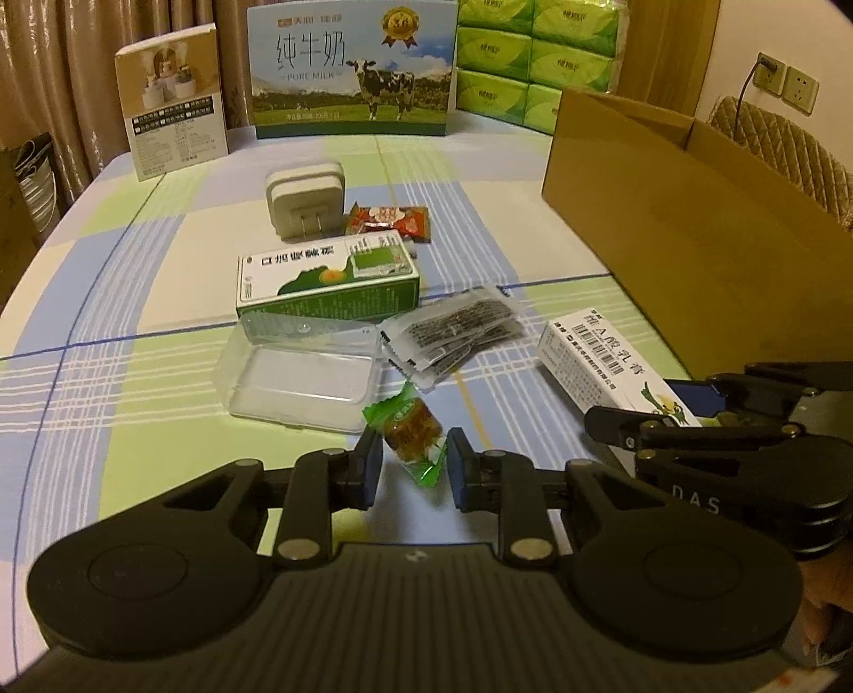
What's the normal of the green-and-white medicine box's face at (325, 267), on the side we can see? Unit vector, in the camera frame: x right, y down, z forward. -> [0.08, -0.64, -0.76]
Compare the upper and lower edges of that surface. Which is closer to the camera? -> Lower.
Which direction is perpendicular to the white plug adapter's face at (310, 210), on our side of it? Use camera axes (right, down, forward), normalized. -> [0.32, 0.83, -0.45]
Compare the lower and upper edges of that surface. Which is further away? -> Lower.
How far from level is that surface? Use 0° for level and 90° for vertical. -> 80 degrees.
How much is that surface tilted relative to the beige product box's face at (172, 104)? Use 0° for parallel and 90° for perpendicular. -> 13 degrees.
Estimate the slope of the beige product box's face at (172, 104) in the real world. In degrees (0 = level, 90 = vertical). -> 89 degrees.
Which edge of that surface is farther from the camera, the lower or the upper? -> Lower.
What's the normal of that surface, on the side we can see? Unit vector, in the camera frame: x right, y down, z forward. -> [0.46, 0.69, -0.56]
